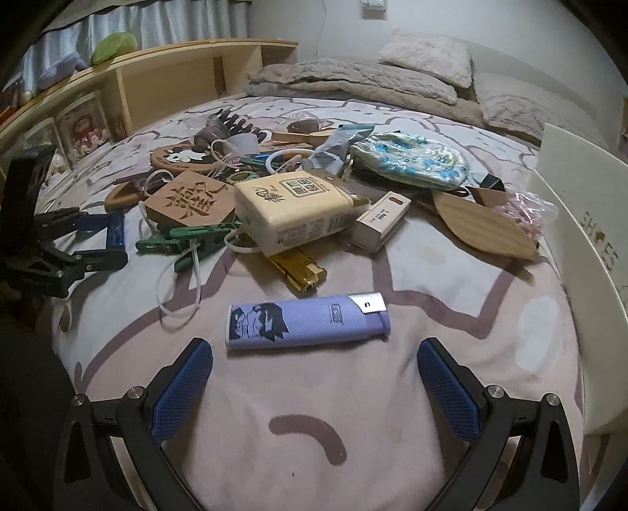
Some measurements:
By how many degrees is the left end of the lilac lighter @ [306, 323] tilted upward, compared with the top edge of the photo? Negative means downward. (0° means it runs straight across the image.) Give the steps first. Ends: left [224, 330]; right [389, 311]
Result: -6
